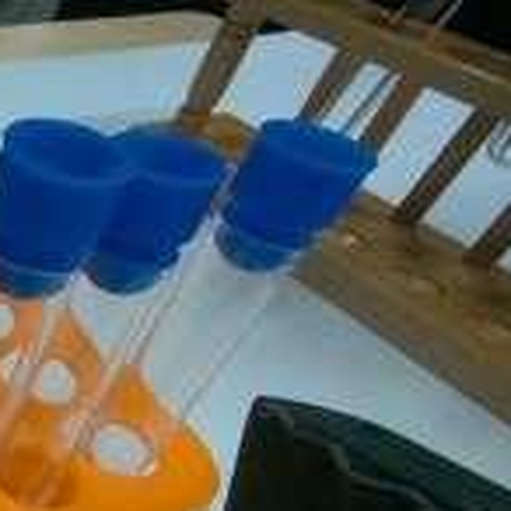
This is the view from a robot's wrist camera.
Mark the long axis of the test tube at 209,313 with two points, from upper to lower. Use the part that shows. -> 330,130 and 105,468
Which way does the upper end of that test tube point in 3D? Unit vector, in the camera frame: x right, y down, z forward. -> x=0.44, y=-0.79, z=-0.44
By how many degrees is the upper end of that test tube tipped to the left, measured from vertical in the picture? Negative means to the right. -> -34
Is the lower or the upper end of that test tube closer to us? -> upper
